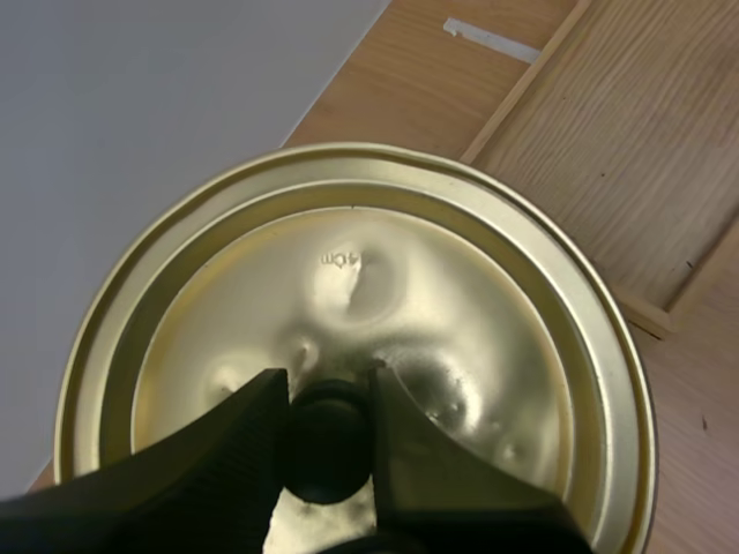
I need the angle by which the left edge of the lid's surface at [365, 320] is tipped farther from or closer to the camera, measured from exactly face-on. 7 degrees farther
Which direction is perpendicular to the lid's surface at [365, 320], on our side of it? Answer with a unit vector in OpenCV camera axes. [-0.12, -0.06, -0.99]
